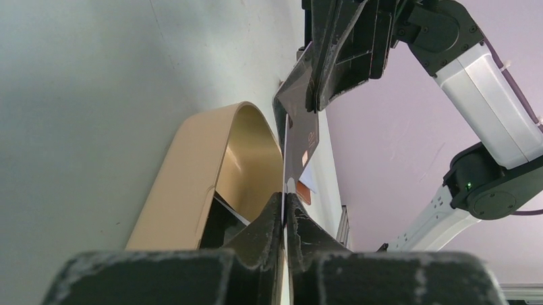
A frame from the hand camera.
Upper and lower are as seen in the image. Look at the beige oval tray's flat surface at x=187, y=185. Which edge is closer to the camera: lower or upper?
the lower edge
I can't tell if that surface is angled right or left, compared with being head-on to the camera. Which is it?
left
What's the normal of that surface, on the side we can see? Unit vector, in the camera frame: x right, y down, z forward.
[-0.35, -0.65, -0.67]
